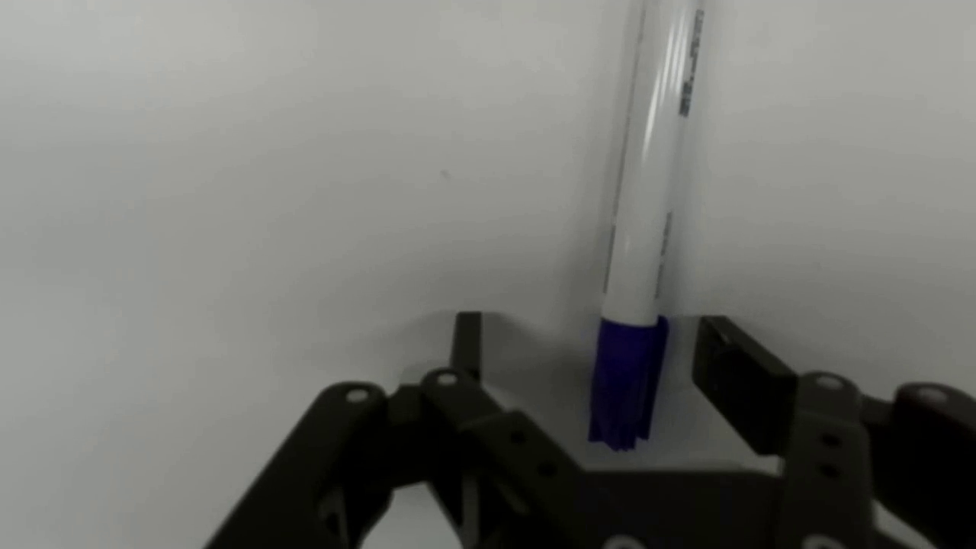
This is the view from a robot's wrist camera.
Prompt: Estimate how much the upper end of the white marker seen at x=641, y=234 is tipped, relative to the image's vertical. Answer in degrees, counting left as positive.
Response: -8

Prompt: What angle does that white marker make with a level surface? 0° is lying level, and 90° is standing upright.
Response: 3°

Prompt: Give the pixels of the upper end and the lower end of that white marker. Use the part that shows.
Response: x=673, y=0 and x=612, y=450

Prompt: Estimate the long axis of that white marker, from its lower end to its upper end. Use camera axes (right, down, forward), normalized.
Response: [0.10, -0.99, -0.13]

